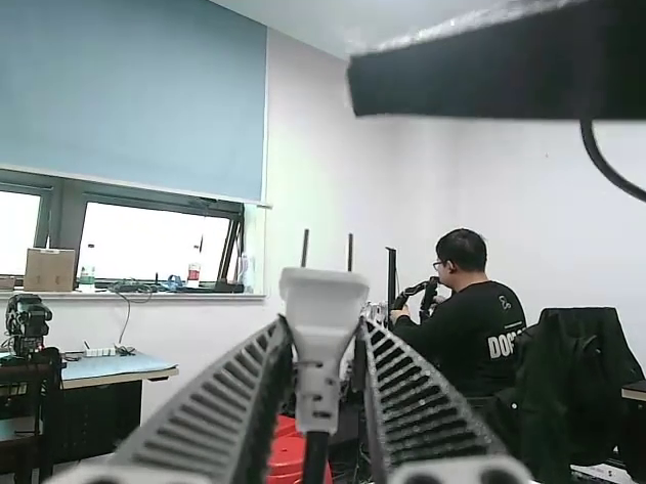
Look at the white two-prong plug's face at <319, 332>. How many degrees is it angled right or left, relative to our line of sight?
left by 2°
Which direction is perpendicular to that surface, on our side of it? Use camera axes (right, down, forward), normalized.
(-0.03, -0.01, -1.00)
